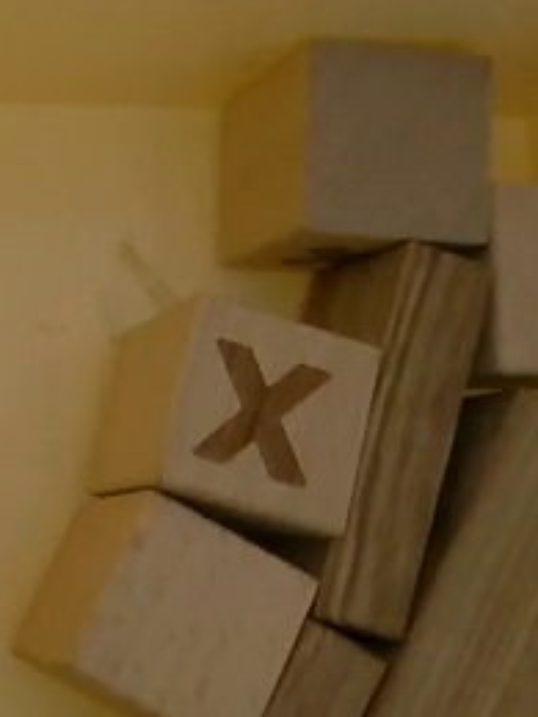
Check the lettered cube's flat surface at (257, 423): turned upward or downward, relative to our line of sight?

up

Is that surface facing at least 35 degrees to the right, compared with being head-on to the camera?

no

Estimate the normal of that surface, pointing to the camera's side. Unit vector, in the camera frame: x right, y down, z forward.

x=0.35, y=-0.20, z=-0.91

